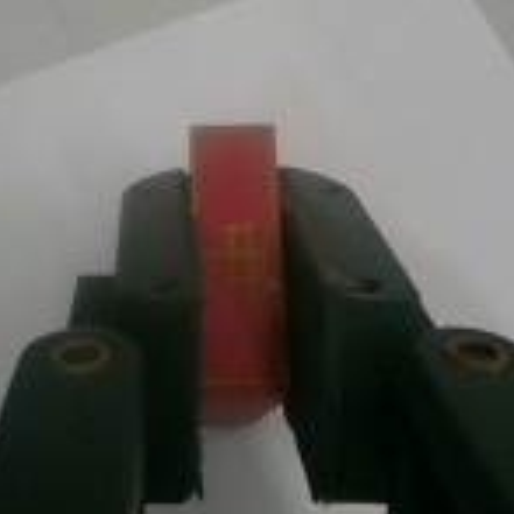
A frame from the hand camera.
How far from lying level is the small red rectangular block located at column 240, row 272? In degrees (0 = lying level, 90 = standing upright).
1 degree
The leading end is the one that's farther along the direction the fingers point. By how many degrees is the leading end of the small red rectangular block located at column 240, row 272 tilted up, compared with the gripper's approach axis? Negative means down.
49
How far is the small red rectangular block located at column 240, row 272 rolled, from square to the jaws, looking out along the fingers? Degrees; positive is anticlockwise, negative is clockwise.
2
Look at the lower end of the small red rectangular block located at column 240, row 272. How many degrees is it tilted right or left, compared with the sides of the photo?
4 degrees right
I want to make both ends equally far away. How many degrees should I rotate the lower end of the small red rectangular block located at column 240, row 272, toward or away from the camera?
turn it 17 degrees away from the camera
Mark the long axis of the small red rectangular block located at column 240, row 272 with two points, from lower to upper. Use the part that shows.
column 250, row 424 and column 231, row 125
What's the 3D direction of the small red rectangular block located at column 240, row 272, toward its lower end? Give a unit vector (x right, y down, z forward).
(0.07, 0.95, -0.30)
